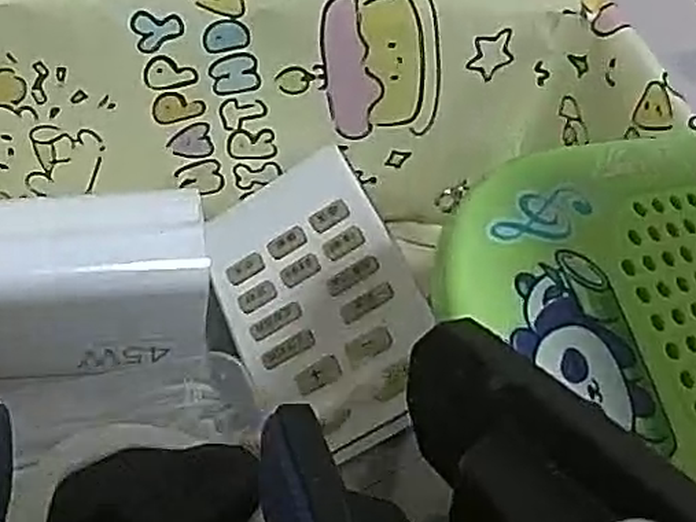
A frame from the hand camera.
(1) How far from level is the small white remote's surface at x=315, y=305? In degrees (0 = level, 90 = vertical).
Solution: 31 deg
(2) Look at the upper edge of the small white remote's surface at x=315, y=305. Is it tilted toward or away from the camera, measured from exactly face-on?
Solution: Away
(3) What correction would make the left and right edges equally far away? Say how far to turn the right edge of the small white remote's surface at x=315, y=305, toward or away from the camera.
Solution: Turn it away from the camera by 20 deg
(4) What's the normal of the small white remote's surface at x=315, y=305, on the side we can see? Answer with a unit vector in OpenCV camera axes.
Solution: (-0.29, -0.47, -0.83)
